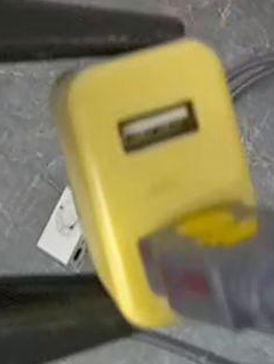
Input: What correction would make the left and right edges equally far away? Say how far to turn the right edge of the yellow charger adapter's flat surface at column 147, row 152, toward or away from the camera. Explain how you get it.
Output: Normal (right, down, forward): x=0.11, y=0.06, z=-0.99
Result: turn it 7 degrees toward the camera
